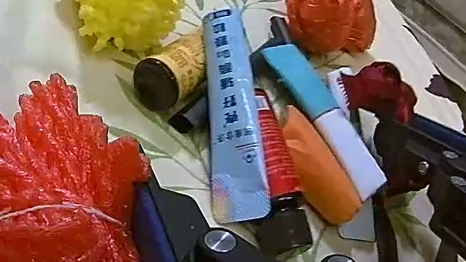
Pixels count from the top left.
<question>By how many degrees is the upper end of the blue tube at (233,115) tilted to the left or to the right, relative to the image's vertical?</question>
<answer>To the left by 5 degrees.</answer>
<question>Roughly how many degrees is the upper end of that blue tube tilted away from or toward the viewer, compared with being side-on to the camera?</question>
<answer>Away from the viewer by 17 degrees.</answer>
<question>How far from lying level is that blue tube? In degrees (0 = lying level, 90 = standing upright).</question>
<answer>20 degrees.</answer>
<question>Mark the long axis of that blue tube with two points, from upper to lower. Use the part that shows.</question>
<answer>(220,9) and (238,221)</answer>
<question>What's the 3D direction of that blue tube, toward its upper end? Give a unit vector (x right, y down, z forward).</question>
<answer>x=-0.09, y=-0.97, z=0.24</answer>
